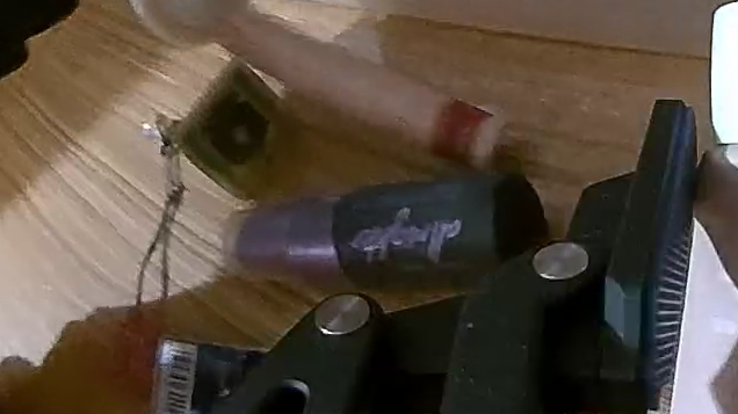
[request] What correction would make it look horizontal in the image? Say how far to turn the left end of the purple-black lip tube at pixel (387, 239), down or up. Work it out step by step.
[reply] Ends: left (229, 252); right (545, 216)
Result: Turn it 6° up
